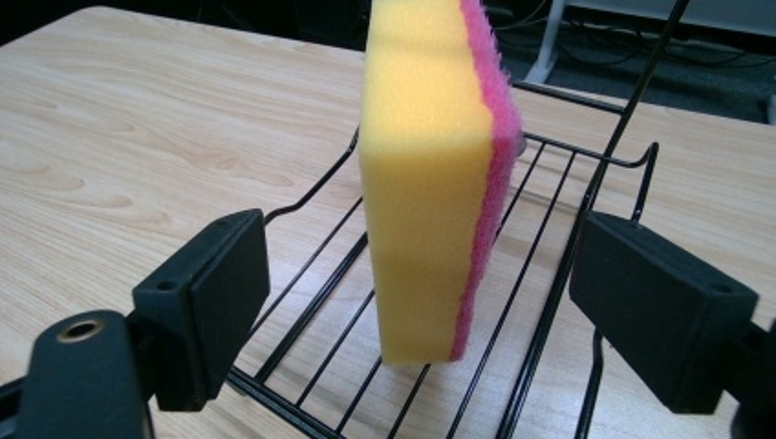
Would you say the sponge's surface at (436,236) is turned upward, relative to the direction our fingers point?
no
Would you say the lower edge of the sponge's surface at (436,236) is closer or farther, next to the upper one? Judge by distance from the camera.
farther
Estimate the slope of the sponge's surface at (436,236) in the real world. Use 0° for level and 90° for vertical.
89 deg
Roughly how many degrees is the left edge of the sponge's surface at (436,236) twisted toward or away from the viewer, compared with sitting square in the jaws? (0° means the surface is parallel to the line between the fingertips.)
4 deg away
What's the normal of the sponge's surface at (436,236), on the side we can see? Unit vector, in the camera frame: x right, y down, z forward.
x=-0.07, y=0.76, z=-0.65
